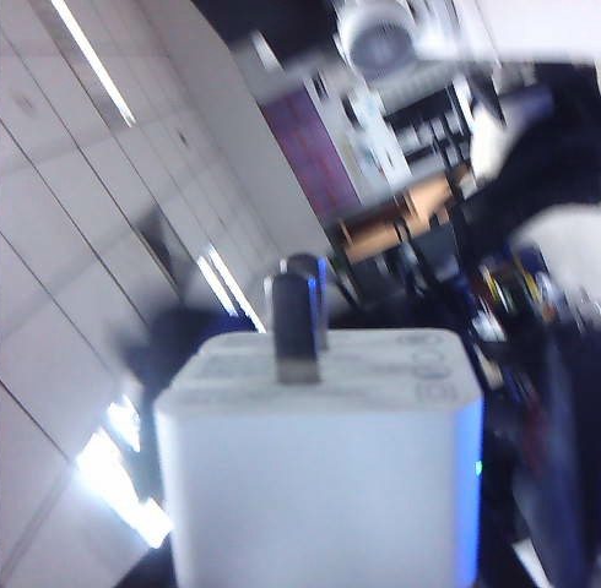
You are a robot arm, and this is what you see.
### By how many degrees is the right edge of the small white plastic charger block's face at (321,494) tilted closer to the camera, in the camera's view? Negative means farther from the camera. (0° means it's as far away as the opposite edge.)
5

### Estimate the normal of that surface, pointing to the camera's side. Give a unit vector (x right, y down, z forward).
(-0.13, 0.04, -0.99)

